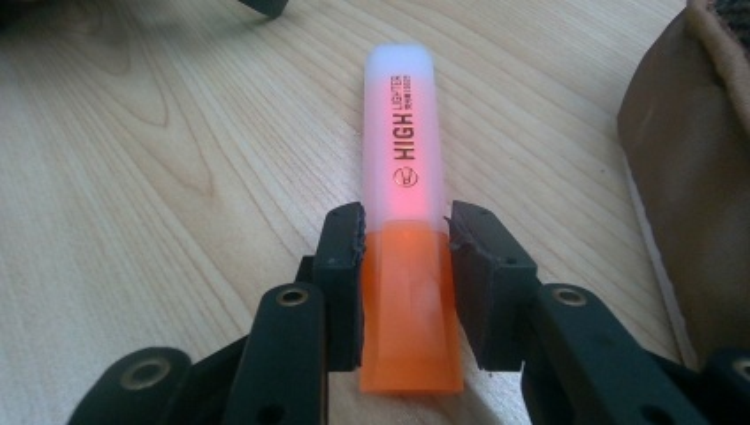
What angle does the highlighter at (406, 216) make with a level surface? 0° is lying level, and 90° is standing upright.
1 deg

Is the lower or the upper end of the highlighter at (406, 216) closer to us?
lower

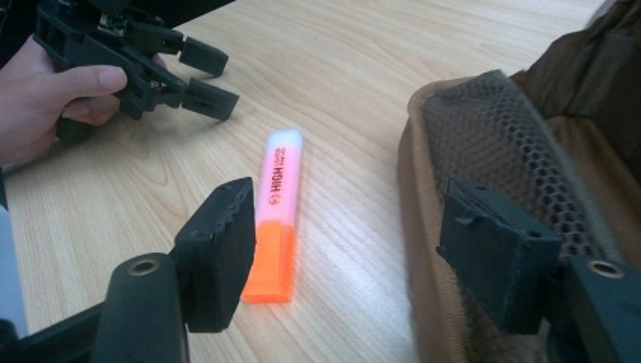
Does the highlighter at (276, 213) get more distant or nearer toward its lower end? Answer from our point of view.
nearer

